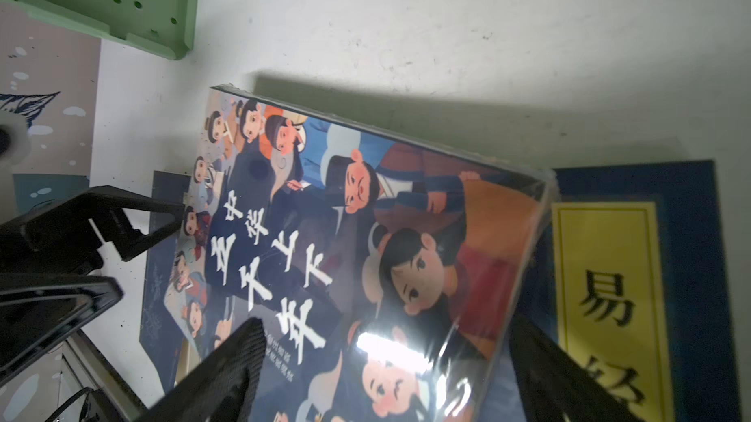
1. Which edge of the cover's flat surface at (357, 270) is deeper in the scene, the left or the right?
The left edge
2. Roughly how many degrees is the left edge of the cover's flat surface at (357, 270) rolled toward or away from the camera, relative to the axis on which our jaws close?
Away from the camera by 32 deg
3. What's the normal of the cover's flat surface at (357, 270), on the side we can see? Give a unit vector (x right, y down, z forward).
[-0.56, 0.03, -0.83]
